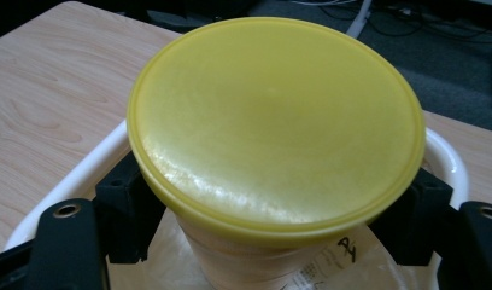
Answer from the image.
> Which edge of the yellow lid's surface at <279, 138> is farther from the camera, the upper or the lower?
Upper
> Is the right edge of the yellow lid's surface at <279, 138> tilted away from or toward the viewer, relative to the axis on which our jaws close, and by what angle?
0°
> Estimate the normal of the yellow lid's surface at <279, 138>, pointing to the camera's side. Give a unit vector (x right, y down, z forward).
(0.05, -0.56, -0.83)
